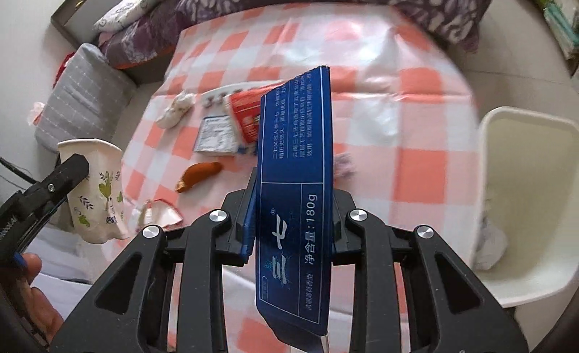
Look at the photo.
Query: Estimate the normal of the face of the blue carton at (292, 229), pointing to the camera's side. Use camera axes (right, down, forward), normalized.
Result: [-0.57, 0.06, -0.82]
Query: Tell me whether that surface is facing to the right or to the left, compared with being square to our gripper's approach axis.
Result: left
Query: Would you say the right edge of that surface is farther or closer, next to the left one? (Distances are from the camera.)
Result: closer
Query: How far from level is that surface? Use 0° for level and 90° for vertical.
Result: 22°
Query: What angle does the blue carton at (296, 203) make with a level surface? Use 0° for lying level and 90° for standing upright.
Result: 21°
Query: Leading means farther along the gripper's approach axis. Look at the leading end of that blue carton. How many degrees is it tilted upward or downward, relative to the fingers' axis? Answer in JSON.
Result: {"direction": "up", "degrees": 67}
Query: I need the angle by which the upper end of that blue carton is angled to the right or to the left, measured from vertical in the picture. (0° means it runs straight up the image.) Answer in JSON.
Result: {"direction": "right", "degrees": 2}
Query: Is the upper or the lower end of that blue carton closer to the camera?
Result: the upper end
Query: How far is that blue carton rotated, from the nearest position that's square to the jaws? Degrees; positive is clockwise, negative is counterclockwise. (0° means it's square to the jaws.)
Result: 2
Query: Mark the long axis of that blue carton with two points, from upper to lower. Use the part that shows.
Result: (300, 65) and (289, 336)
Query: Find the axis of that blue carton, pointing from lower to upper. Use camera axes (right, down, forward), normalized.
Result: [0.04, -0.99, -0.12]
